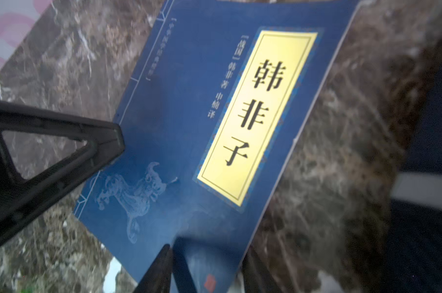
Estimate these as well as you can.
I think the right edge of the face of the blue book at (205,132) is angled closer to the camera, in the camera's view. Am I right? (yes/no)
yes

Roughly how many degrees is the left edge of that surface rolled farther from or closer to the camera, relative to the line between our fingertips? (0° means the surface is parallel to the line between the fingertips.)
farther from the camera by 23°

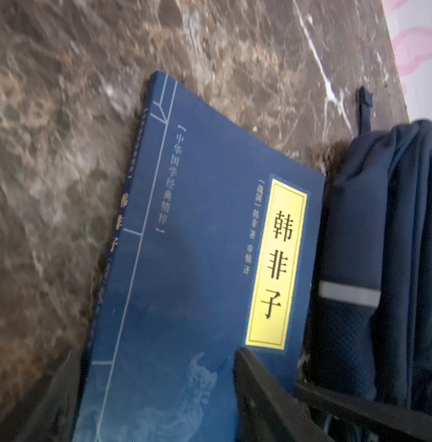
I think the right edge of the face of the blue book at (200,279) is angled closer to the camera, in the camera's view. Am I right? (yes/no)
no

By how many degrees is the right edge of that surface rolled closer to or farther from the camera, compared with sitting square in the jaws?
farther from the camera by 27°

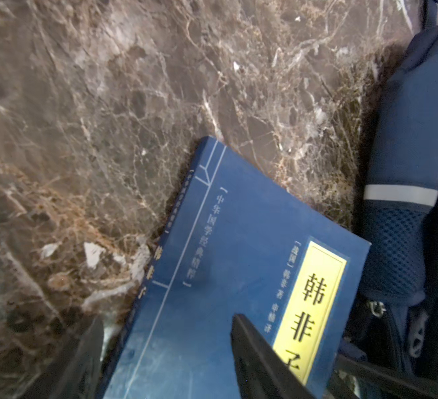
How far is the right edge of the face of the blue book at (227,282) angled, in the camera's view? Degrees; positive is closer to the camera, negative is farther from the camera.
-36

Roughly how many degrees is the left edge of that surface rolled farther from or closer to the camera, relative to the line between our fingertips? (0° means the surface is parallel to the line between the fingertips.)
closer to the camera by 19°

